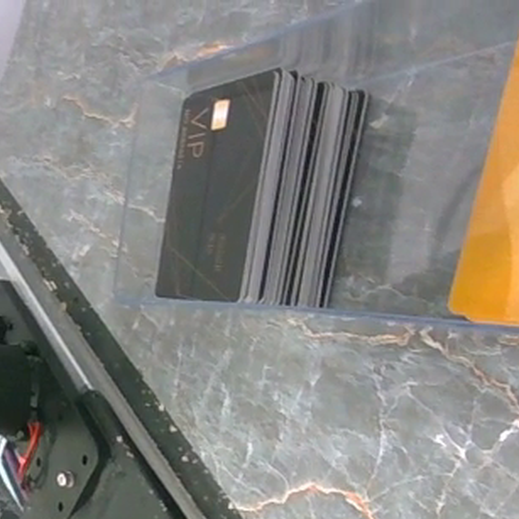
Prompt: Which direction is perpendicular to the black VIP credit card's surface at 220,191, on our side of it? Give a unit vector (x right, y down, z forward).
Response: x=-0.70, y=-0.16, z=-0.69

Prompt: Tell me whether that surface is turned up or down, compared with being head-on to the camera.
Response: Up.

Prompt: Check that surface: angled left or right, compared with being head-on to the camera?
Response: Left.

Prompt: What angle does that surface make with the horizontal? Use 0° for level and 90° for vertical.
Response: 1 degree.

